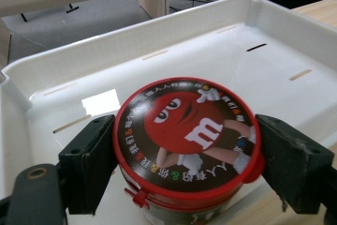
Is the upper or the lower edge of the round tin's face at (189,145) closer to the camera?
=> The lower edge
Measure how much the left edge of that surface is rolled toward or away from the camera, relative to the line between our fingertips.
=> 0°
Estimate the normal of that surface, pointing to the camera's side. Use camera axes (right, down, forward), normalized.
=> (0.00, -0.62, -0.79)
